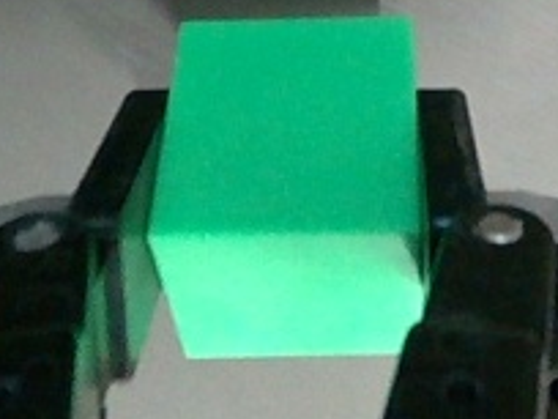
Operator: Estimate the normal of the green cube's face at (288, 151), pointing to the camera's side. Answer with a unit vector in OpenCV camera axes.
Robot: x=-0.05, y=-0.47, z=-0.88
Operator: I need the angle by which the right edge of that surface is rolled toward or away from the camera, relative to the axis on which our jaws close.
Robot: Away from the camera by 1 degree.
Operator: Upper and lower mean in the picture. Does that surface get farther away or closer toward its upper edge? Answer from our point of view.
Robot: Farther away.
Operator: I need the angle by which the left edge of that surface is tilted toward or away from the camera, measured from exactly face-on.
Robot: Away from the camera by 3 degrees.
